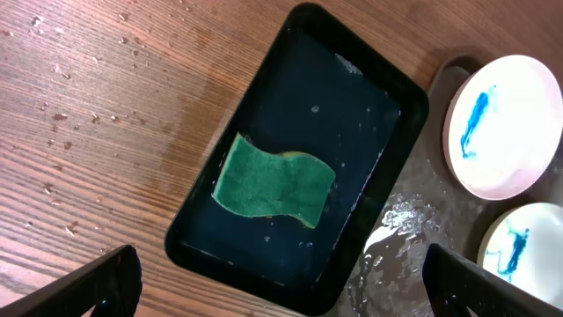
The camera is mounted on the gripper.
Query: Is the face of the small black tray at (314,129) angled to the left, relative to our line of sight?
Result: no
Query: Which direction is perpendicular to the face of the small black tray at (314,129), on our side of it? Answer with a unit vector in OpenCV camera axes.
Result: [0.29, 0.06, -0.96]
